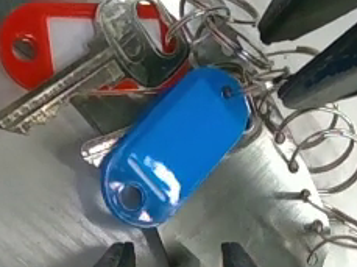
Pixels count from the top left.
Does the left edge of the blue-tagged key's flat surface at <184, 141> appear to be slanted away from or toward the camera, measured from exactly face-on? toward the camera
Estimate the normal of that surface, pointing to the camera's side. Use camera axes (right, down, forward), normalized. [0.44, -0.17, -0.88]
